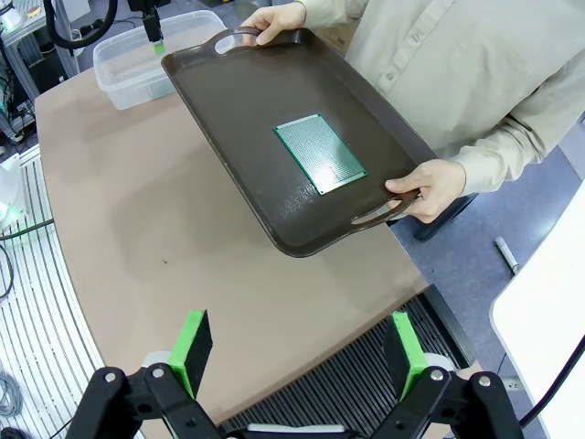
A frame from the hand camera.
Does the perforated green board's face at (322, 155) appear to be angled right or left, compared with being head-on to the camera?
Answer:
Right
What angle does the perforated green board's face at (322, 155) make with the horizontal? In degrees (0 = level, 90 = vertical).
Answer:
3°
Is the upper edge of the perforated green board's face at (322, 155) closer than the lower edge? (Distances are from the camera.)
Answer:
No
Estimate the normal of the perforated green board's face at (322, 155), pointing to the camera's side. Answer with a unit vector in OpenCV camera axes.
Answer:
x=0.16, y=-0.44, z=-0.89
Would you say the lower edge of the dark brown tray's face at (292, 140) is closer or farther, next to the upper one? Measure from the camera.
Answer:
Closer
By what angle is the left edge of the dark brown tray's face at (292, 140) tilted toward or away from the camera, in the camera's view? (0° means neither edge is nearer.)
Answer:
Toward by 13°
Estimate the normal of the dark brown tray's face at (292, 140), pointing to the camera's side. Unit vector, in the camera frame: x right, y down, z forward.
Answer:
x=0.17, y=-0.44, z=-0.88
